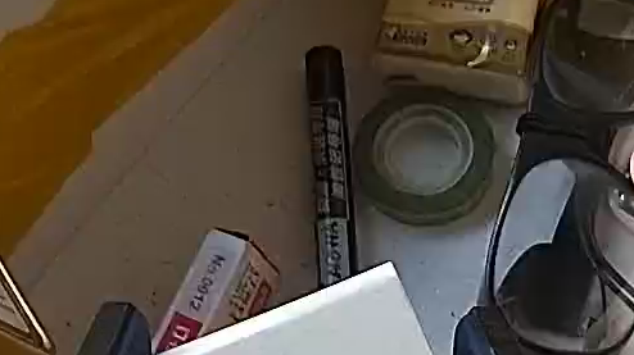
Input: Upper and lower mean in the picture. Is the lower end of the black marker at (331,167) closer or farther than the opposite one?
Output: closer
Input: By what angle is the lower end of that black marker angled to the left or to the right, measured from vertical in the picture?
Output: right by 4 degrees
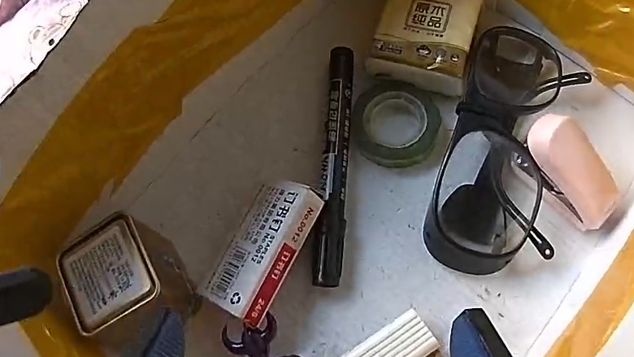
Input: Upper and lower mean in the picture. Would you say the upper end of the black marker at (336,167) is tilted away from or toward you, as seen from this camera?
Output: away
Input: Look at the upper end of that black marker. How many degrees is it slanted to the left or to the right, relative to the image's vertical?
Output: right by 4 degrees
